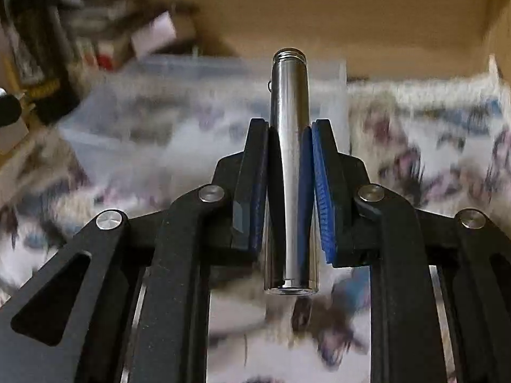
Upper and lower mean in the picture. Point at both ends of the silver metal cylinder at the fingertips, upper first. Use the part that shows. (289,48) and (292,294)
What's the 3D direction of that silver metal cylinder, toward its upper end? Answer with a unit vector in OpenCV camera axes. x=0.05, y=-0.91, z=0.40
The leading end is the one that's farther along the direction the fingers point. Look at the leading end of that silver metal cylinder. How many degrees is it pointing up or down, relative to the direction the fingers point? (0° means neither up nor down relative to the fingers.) Up by 27 degrees
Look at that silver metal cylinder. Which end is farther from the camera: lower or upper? The upper end
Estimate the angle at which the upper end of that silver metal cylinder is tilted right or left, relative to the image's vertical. Left by 1 degree
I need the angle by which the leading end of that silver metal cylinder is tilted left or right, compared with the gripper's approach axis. 0 degrees
